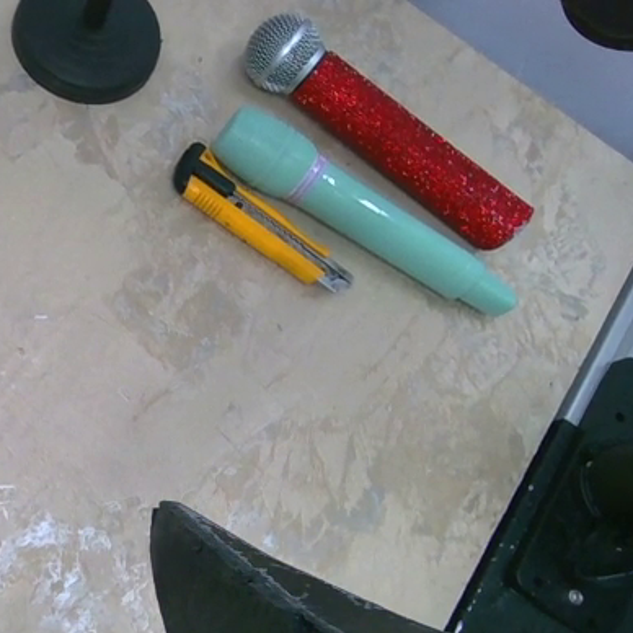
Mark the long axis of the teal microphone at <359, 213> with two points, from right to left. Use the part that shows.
<508, 311> and <225, 125>
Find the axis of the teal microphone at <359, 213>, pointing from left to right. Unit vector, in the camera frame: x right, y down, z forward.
[0.76, 0.54, 0.37]
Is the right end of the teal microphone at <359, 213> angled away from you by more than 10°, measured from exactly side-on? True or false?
True
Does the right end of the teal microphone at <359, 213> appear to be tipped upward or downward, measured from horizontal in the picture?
Down
